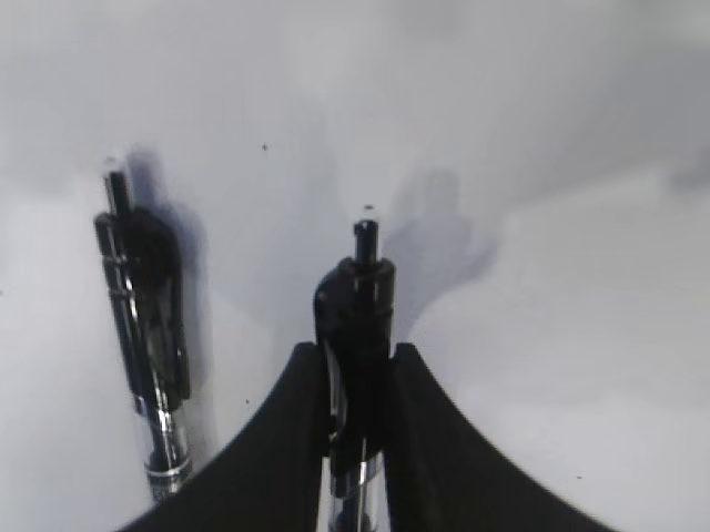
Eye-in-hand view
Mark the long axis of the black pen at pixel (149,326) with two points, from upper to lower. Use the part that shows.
(124,164) and (173,496)

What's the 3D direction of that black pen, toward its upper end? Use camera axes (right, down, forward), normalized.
x=0.03, y=-0.89, z=-0.45

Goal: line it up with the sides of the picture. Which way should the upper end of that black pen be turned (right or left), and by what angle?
turn it 8° right

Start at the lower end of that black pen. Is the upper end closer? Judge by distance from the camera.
yes

